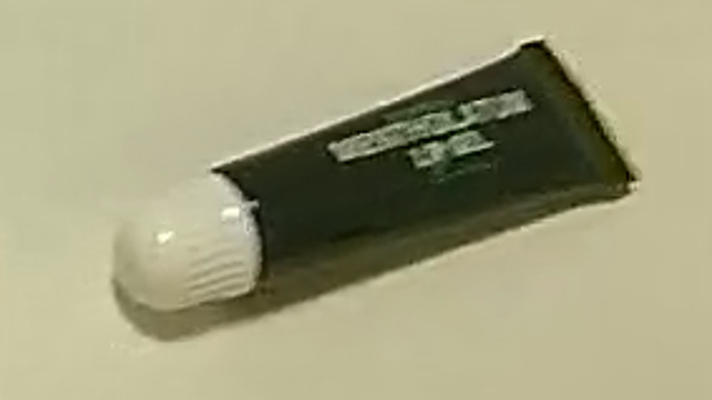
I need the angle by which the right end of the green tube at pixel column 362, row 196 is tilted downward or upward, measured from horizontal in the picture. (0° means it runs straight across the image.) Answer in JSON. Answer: {"direction": "up", "degrees": 21}
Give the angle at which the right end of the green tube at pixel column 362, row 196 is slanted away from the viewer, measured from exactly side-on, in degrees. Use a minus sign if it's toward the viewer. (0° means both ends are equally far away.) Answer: 36
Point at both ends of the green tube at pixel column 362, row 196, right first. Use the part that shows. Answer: column 608, row 101 and column 112, row 290
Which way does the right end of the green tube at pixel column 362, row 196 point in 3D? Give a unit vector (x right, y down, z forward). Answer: [0.77, -0.29, 0.57]
